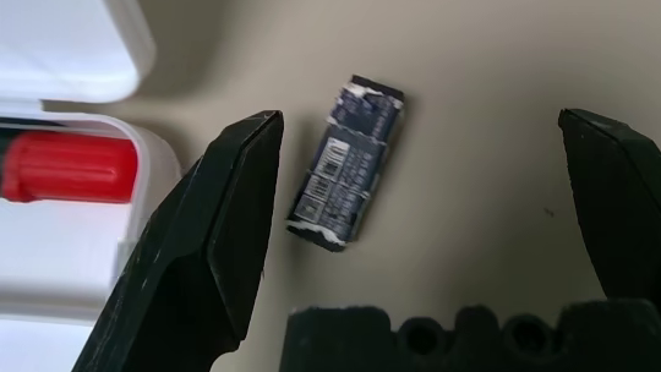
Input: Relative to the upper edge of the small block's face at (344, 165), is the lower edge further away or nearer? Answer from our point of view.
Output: Nearer
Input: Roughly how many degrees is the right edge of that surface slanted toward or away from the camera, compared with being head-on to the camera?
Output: 4° toward the camera
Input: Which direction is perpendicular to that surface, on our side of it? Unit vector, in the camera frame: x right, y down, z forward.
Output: x=-0.10, y=-0.13, z=-0.99
